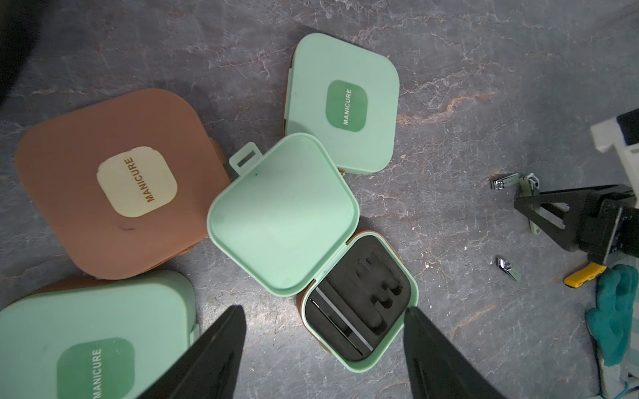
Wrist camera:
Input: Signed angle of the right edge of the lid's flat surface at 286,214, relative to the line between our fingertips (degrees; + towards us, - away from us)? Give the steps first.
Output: Normal (right, down, forward): x=0.45, y=0.19, z=-0.87
Line between the fingertips: x=1.00, y=0.00, z=-0.01
Result: -27
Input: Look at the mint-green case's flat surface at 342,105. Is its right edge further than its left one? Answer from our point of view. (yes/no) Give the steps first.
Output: Normal (right, down, forward): x=0.31, y=0.04, z=-0.95
Result: Yes
